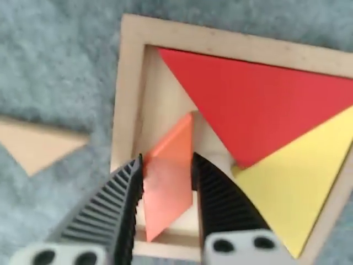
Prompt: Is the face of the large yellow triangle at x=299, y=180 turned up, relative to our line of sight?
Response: no

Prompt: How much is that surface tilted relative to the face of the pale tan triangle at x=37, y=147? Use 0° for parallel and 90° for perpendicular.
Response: 2 degrees

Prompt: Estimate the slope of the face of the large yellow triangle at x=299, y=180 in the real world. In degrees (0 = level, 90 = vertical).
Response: 1 degree

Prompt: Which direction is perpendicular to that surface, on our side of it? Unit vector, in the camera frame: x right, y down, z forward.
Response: [0.00, 0.37, -0.93]

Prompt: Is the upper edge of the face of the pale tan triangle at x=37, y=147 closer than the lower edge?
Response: yes

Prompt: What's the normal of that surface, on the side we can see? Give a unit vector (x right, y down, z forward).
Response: [0.03, 0.36, -0.93]

